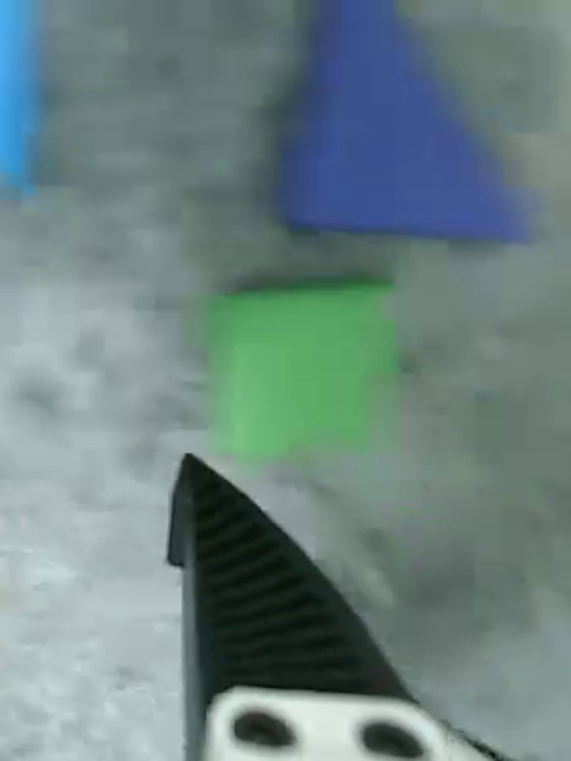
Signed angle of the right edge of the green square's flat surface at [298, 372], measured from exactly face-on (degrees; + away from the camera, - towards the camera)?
22

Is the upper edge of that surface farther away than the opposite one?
No.

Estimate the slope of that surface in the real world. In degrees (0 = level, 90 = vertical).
7 degrees.

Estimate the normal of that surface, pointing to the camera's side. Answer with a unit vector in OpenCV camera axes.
(0.34, 0.31, -0.89)

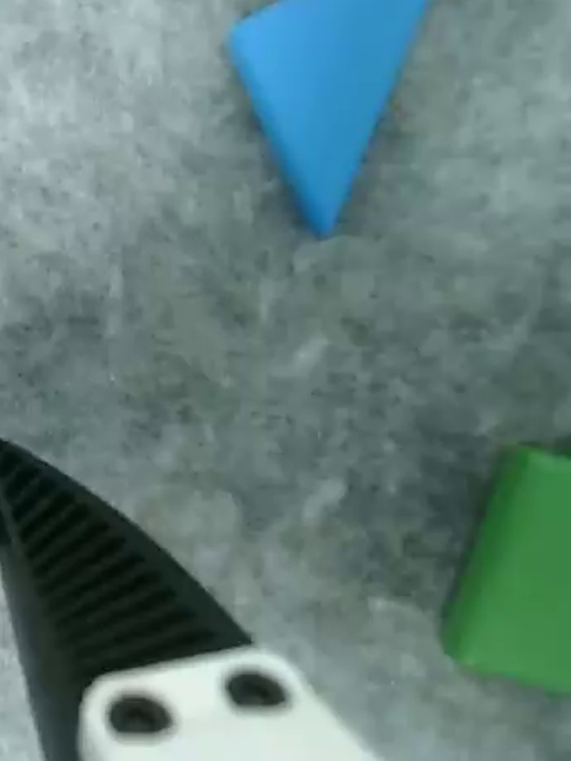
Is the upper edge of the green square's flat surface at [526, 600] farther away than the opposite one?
No.

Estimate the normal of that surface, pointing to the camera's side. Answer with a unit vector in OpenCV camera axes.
(-0.07, 0.11, -0.99)

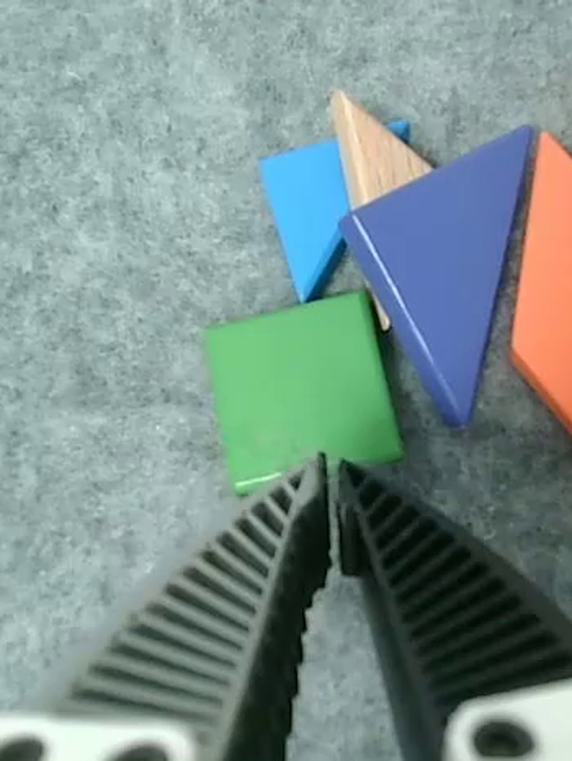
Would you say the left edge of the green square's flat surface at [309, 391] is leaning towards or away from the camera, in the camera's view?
Away from the camera.

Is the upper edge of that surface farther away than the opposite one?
Yes.

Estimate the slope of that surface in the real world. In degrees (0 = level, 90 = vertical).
3 degrees.

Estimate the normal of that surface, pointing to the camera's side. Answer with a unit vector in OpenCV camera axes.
(-0.29, -0.19, -0.94)

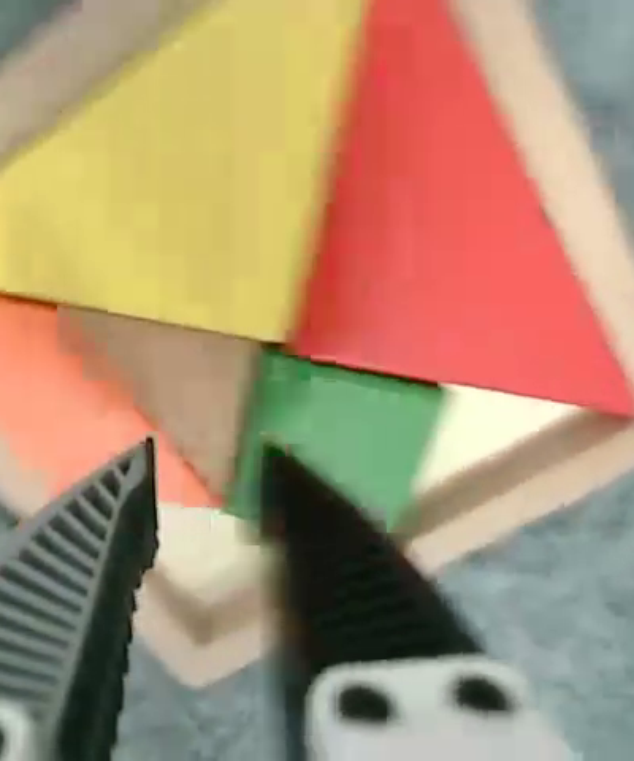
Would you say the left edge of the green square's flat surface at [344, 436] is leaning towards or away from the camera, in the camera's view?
Towards the camera.

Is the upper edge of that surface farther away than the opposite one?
No.

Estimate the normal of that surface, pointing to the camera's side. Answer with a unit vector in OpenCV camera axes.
(0.12, 0.46, -0.88)

